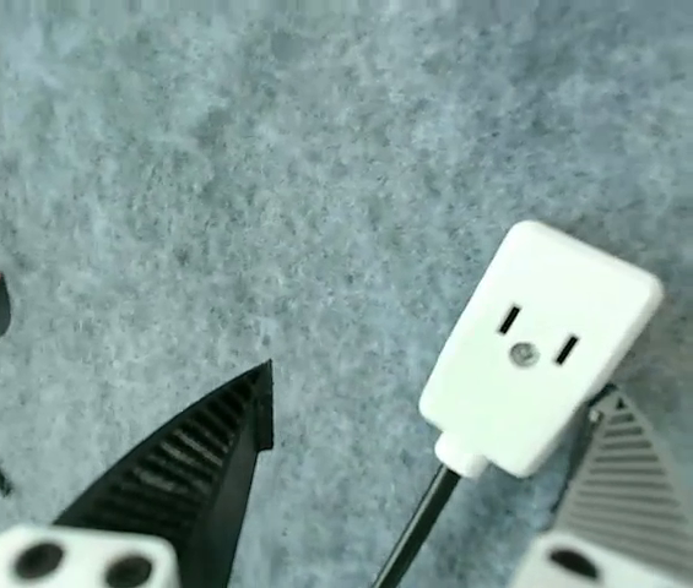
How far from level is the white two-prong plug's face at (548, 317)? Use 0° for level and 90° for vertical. 4°
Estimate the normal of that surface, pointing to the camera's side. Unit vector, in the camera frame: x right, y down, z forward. (-0.38, 0.09, -0.92)
